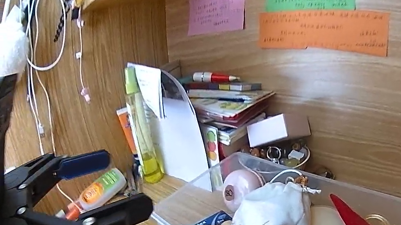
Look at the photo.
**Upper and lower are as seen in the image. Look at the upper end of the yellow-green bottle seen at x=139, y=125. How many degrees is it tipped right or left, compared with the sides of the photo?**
left by 13 degrees

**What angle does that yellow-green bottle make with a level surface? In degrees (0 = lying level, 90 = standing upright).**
88 degrees

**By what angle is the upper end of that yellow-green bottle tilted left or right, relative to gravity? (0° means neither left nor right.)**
right by 1 degree

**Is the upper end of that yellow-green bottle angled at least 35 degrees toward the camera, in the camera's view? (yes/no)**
no

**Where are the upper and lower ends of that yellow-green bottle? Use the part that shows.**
x=129, y=66 and x=155, y=182

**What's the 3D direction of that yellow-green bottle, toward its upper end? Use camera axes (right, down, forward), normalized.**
[-0.16, -0.95, -0.26]

